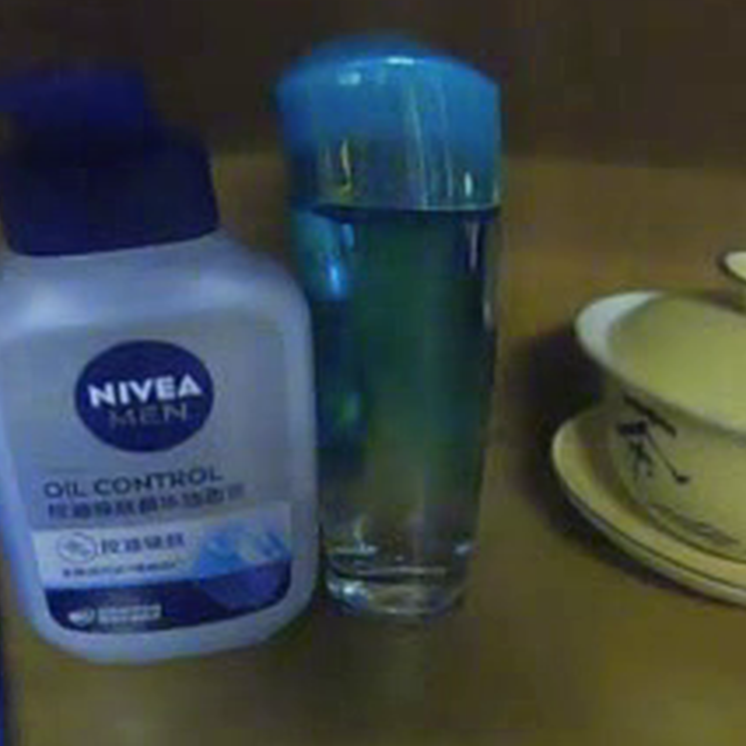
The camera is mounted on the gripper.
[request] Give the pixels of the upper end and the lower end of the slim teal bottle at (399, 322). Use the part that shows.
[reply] (373, 39) and (393, 616)
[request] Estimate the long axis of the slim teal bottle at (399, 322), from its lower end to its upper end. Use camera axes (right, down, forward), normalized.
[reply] (0.01, -0.86, -0.50)
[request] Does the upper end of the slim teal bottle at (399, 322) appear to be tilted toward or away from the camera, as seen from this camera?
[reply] Toward.
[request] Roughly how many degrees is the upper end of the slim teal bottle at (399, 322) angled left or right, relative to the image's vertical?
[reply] Left by 2°.
